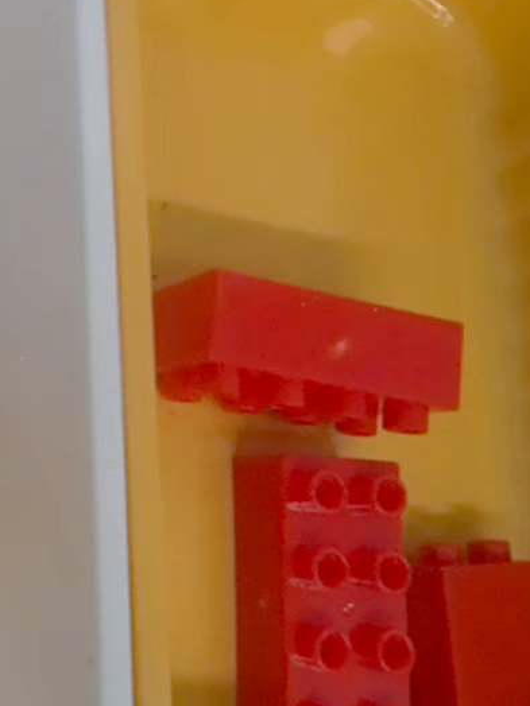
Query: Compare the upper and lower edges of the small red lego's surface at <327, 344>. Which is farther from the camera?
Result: The upper edge
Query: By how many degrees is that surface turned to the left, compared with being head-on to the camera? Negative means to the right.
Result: -38
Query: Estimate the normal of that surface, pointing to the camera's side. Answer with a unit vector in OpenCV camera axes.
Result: x=0.56, y=-0.12, z=-0.82
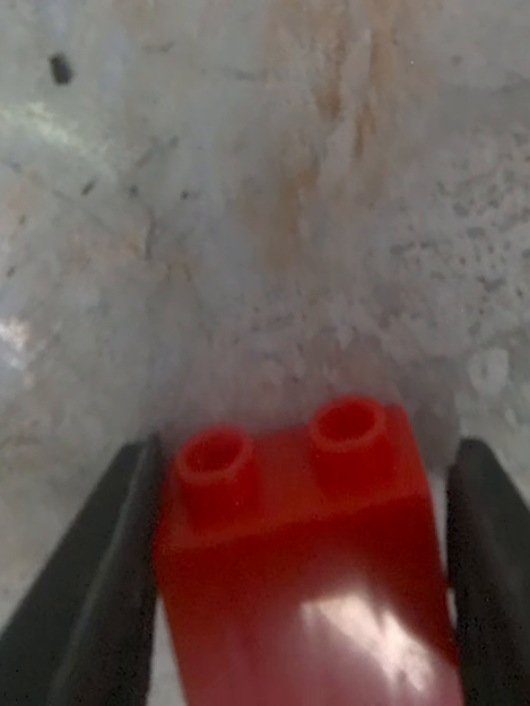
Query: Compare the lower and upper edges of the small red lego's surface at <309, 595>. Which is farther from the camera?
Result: The lower edge
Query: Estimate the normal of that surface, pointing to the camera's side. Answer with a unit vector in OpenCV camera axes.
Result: x=-0.02, y=0.44, z=-0.90
